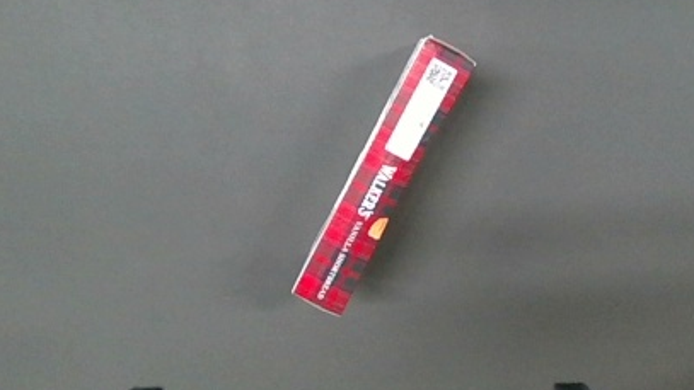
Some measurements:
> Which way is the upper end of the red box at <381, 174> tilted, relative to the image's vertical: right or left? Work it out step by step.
Ends: upper <448, 44>; lower <314, 305>
Result: right
